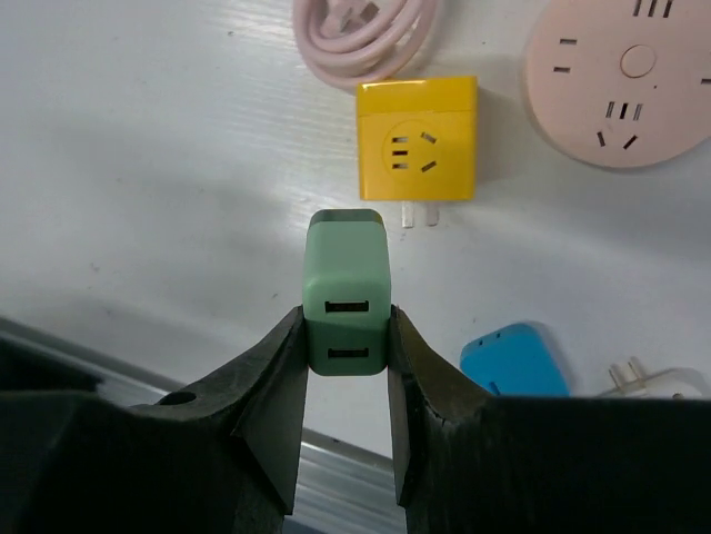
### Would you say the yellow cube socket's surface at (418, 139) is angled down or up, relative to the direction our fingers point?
Up.

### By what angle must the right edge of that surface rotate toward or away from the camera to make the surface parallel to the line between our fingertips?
Turn it 13 deg away from the camera.

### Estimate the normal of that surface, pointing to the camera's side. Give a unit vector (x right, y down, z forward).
(-0.26, 0.31, -0.92)

